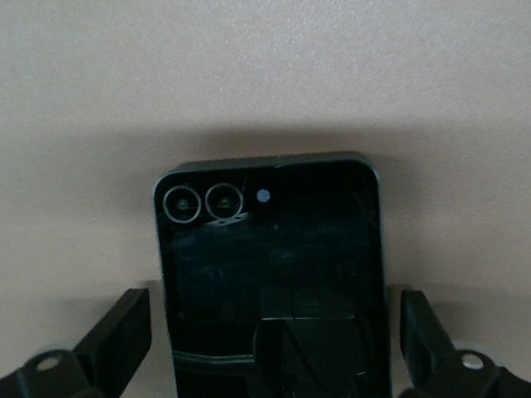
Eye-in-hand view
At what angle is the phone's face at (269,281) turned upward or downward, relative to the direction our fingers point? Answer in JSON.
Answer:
{"direction": "down", "degrees": 1}
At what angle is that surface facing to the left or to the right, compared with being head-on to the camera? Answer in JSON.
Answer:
{"direction": "left", "degrees": 7}
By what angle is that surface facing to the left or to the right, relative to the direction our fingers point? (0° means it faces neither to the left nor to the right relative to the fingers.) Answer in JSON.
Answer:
{"direction": "left", "degrees": 2}
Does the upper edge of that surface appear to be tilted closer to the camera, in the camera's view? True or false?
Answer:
True.
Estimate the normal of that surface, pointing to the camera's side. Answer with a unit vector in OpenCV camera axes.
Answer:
(-0.12, 0.24, -0.96)
